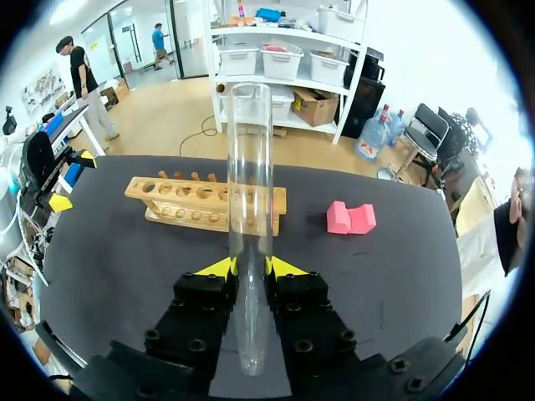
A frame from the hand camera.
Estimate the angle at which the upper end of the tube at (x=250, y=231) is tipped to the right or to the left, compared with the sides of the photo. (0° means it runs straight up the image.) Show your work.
Ends: upper (x=251, y=83); lower (x=253, y=375)
Result: 0°
